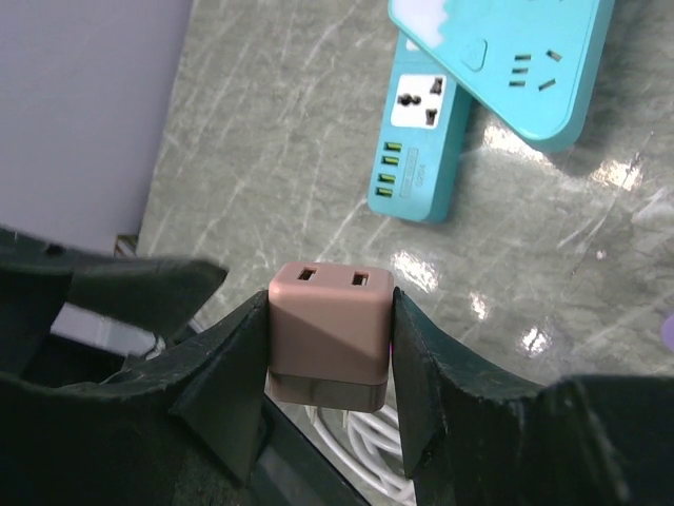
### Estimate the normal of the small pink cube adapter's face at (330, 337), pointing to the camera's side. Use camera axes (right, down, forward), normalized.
(-0.12, 0.26, -0.96)

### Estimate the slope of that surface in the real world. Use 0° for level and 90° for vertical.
35 degrees

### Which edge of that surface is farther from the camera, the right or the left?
left

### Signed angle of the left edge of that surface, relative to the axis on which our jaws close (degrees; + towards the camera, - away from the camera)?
-5

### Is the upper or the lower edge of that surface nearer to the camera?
upper

